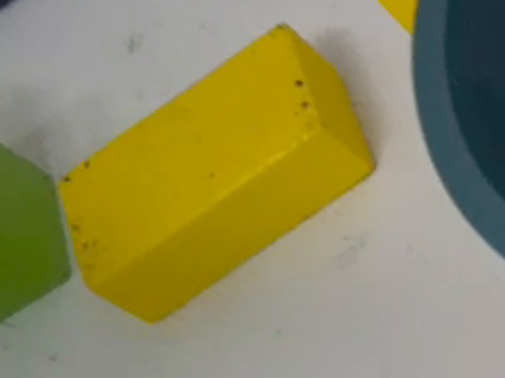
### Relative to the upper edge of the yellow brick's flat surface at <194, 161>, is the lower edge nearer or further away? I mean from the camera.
nearer

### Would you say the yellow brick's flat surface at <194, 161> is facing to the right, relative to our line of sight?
nope

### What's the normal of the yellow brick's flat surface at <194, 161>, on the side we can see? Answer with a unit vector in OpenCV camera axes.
x=-0.65, y=-0.47, z=-0.60

